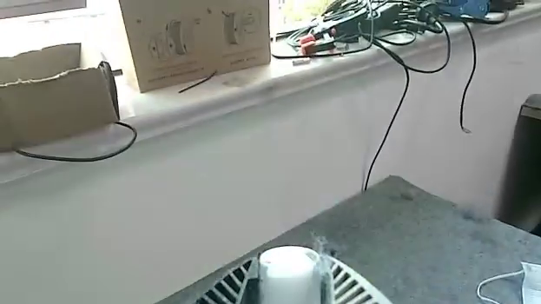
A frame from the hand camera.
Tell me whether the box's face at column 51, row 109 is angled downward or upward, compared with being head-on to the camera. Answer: downward
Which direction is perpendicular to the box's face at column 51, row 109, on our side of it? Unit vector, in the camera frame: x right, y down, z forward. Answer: [0.44, 0.49, -0.76]
